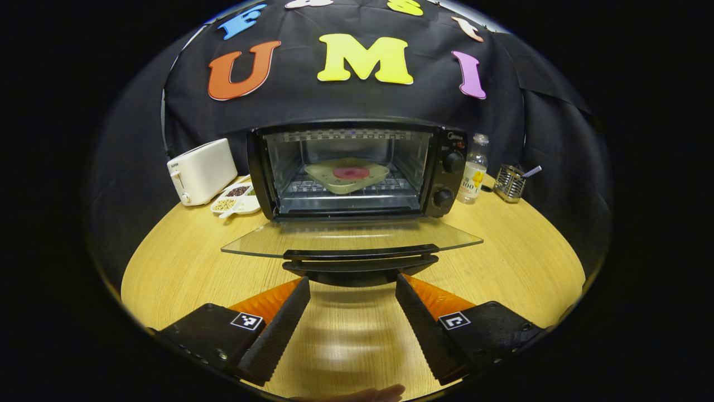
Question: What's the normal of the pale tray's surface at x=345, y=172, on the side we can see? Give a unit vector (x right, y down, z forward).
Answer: (0.00, -0.80, -0.59)

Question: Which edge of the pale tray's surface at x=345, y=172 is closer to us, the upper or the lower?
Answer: The lower edge

